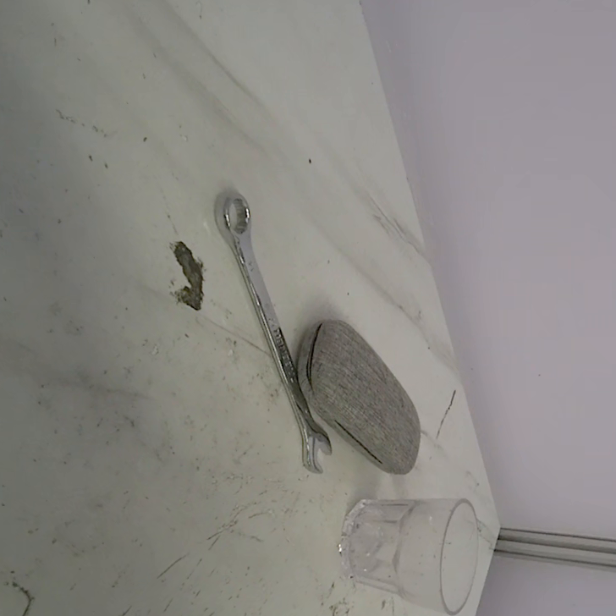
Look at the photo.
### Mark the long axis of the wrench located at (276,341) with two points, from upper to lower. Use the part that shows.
(222,194) and (324,470)

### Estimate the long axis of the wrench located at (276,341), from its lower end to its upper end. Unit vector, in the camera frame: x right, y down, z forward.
[-0.31, -0.90, -0.32]

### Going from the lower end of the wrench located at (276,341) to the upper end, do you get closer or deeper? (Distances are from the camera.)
Closer

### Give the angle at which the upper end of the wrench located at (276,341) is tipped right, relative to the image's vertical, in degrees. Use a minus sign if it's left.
-20

